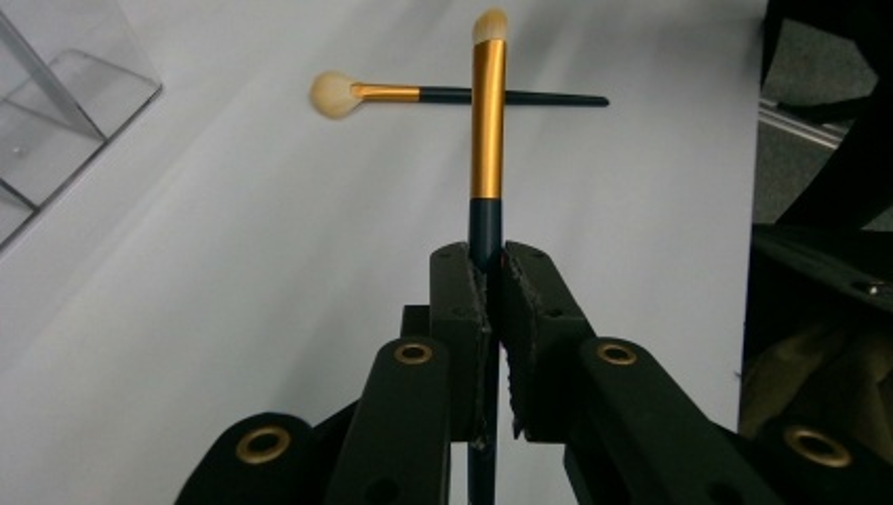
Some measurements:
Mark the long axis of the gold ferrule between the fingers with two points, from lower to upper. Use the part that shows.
(485, 197) and (490, 40)
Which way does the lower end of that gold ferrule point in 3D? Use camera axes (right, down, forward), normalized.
x=-0.03, y=1.00, z=0.03
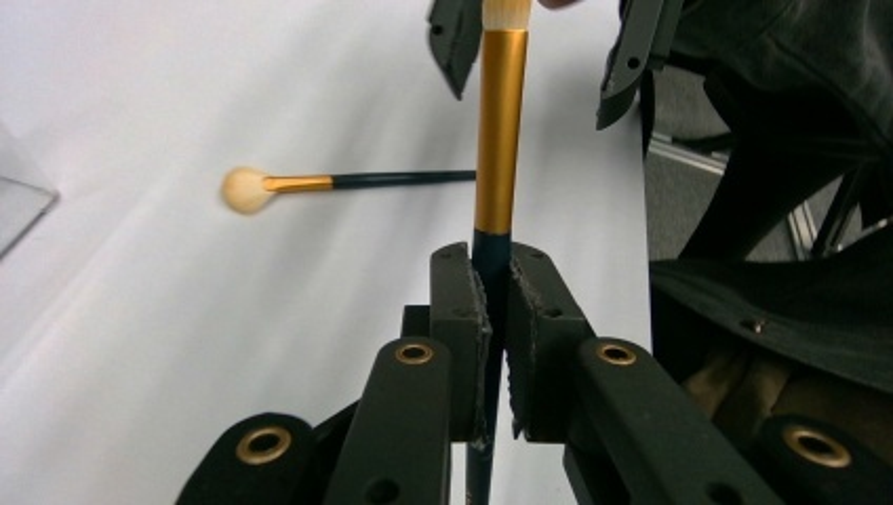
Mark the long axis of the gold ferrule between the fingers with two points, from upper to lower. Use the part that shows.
(504, 30) and (493, 234)
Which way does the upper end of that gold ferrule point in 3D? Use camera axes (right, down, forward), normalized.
x=0.01, y=-0.90, z=-0.44
